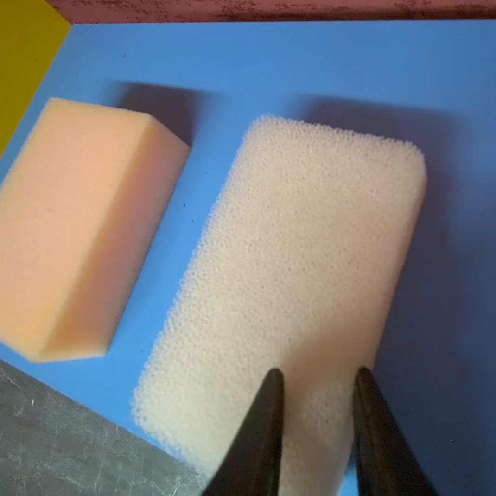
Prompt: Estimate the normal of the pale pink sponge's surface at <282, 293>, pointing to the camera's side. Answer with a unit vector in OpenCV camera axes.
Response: x=-0.46, y=-0.22, z=-0.86

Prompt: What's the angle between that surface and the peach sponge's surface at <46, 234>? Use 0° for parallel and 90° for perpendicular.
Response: 1°.

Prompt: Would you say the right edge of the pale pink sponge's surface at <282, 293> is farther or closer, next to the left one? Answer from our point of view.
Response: Closer.

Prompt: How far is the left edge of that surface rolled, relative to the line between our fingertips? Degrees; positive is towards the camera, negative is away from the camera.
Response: -17

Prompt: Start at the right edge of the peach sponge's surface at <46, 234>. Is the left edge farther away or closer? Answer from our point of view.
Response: Farther away.

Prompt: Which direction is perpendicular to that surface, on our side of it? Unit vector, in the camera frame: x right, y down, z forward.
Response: x=-0.44, y=-0.22, z=-0.87

